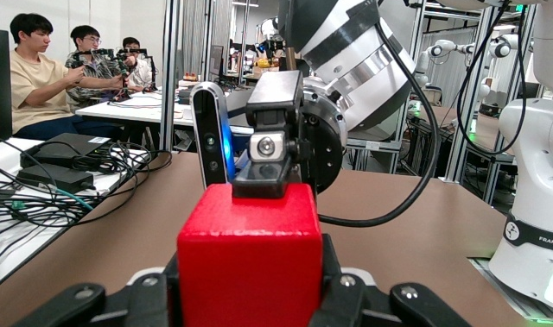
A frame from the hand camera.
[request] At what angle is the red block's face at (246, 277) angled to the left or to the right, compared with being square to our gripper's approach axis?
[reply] left by 1 degree
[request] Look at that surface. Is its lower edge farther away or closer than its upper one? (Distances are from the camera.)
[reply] farther away
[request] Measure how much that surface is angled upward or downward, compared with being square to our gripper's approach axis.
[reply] down by 4 degrees
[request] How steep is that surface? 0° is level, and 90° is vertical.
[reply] 89 degrees
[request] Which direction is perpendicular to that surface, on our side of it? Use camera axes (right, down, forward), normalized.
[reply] [-0.03, 0.28, -0.96]
